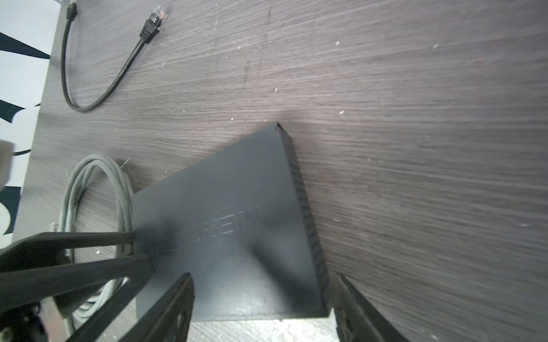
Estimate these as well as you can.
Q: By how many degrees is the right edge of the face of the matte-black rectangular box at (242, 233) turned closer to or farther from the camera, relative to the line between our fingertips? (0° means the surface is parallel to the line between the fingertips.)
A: Closer to the camera by 29°
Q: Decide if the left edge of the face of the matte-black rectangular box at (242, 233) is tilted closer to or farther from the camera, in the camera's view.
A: Farther from the camera
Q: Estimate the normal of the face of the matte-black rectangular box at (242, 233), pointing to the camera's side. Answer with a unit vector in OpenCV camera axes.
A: x=-0.42, y=-0.14, z=-0.90
